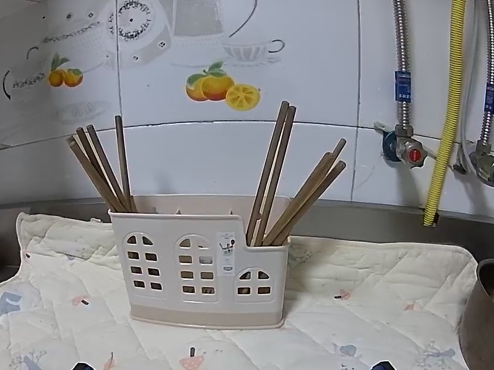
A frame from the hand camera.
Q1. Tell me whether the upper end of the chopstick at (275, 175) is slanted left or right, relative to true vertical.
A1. Right

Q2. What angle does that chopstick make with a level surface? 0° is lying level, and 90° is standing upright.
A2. 77 degrees

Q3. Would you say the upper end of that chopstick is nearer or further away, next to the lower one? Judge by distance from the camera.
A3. Nearer

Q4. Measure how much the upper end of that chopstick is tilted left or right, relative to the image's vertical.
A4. Right by 14 degrees

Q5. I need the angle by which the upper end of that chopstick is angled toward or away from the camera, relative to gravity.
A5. Away by 2 degrees

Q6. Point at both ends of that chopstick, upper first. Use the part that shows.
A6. (292, 105) and (257, 246)

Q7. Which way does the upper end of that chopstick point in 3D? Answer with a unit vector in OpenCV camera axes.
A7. (0.22, -0.94, -0.25)

